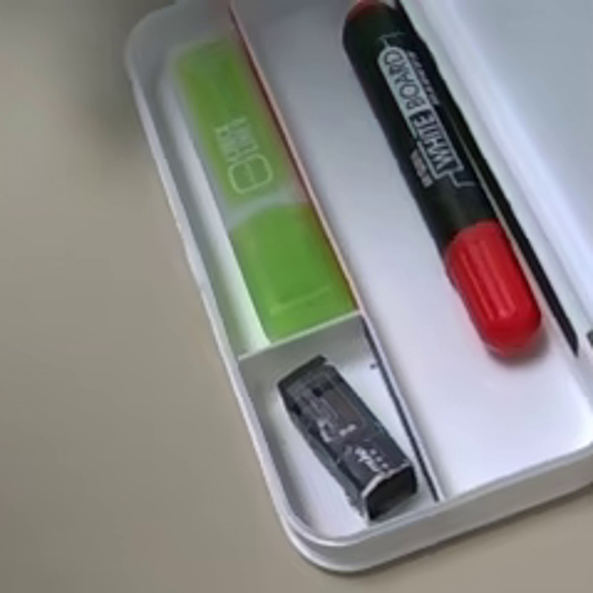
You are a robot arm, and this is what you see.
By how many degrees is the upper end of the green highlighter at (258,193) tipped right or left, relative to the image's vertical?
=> 22° left
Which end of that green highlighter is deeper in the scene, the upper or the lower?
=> the upper end
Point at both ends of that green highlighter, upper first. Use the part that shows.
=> (197,45) and (313,328)
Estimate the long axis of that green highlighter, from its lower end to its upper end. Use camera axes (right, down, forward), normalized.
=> [-0.32, -0.75, 0.59]
